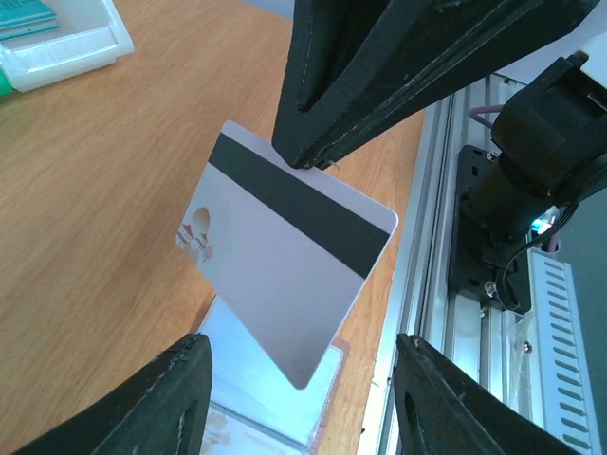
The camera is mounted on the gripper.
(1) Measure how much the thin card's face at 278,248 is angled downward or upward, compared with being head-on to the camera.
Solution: 7 degrees upward.
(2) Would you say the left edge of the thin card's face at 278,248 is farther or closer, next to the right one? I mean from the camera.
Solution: Farther.
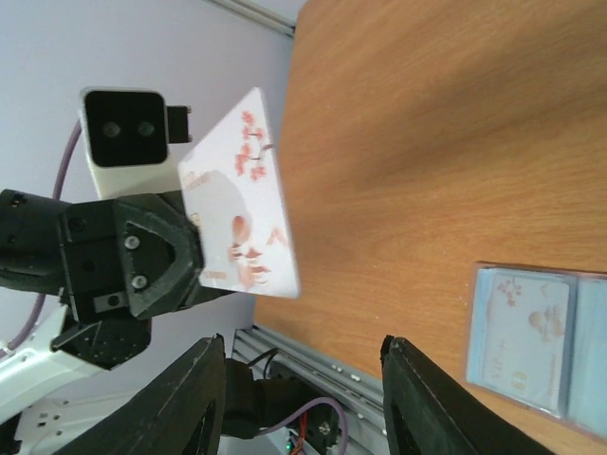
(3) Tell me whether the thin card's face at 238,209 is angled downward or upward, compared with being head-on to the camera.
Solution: Downward.
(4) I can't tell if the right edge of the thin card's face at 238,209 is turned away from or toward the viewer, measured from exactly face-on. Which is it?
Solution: Toward the viewer.
